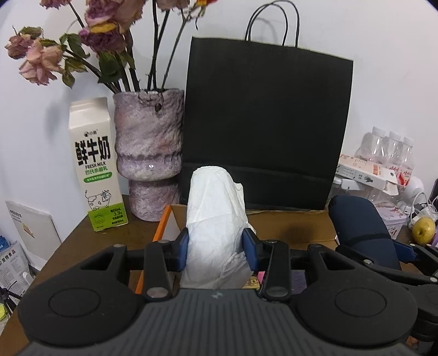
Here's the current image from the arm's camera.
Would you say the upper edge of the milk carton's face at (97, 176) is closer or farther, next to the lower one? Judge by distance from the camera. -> closer
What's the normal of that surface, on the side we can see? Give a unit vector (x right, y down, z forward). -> x=0.54, y=0.37, z=-0.75
